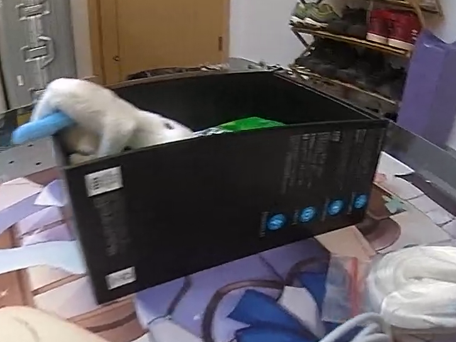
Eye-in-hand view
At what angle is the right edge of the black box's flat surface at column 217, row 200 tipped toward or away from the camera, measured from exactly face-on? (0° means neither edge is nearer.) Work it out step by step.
Normal (right, down, forward): x=0.47, y=0.41, z=-0.78
Result: away by 31°

